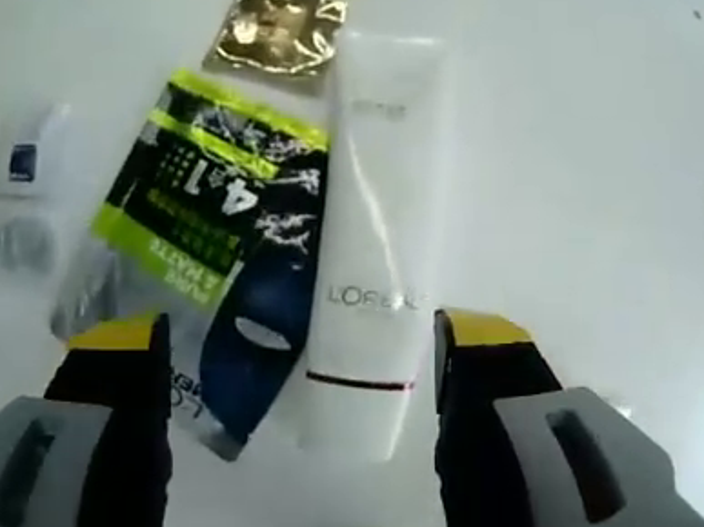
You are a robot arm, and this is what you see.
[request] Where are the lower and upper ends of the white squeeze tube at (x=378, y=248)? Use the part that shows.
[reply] (x=346, y=459) and (x=392, y=33)
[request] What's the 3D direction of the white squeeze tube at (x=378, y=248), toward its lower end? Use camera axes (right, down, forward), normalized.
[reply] x=-0.12, y=0.97, z=-0.20
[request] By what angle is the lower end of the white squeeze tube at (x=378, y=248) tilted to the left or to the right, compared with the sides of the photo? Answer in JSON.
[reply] {"direction": "left", "degrees": 6}
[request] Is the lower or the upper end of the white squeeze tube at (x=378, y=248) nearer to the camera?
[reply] Lower
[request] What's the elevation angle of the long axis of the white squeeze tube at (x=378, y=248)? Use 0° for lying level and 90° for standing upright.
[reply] 12 deg
